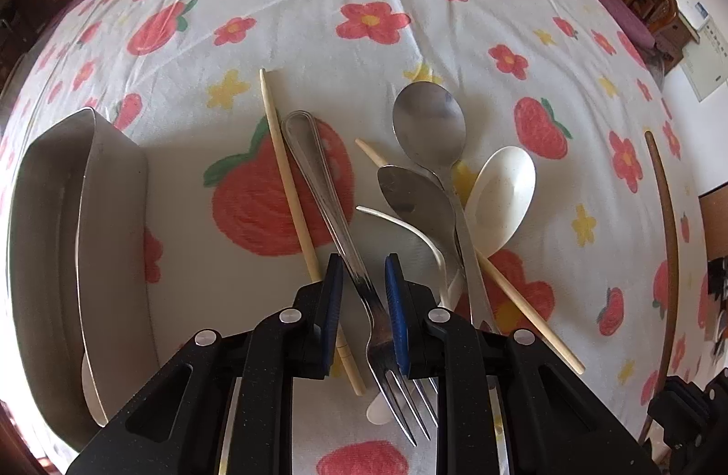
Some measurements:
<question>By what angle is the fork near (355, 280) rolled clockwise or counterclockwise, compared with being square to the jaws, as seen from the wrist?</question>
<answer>23° counterclockwise.</answer>
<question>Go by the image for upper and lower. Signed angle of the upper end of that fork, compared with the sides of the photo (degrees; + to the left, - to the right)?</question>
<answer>19</answer>
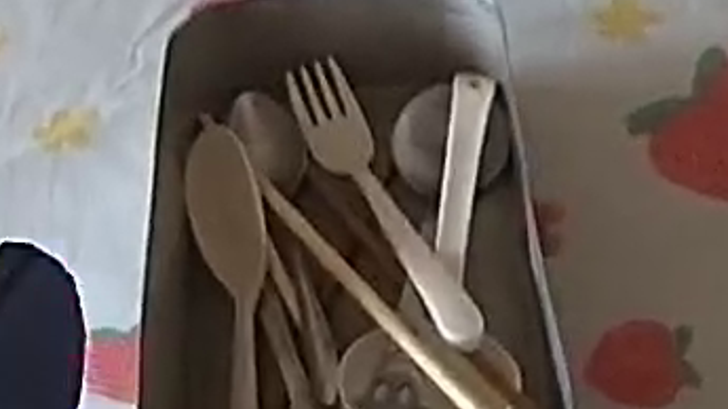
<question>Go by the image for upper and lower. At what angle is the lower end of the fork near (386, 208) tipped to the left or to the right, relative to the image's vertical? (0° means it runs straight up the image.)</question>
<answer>33° to the right.</answer>
